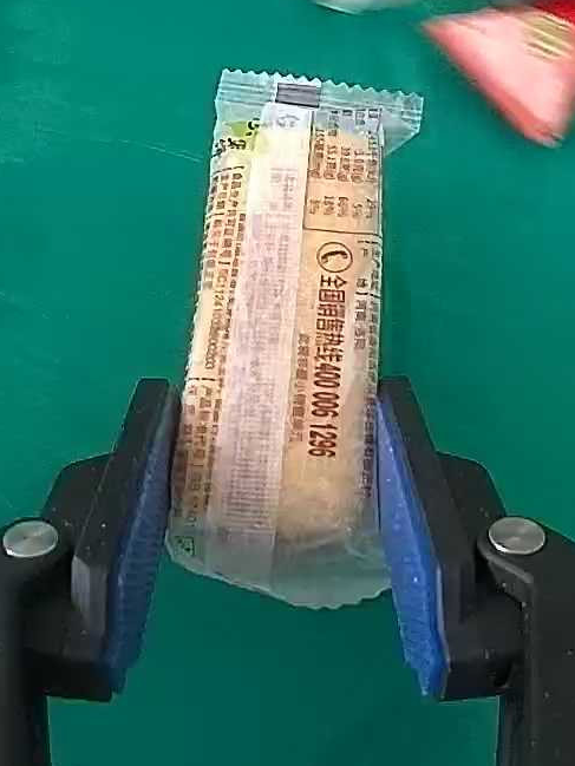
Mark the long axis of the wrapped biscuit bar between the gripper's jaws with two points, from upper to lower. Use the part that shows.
304,74 and 275,606
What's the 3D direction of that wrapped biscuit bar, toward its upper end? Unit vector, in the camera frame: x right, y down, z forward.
x=0.05, y=-0.96, z=0.29
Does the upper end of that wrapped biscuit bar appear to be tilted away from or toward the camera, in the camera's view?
away
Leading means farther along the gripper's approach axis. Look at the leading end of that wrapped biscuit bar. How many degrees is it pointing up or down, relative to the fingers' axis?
45° up
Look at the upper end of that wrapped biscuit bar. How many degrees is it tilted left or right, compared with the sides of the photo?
3° right
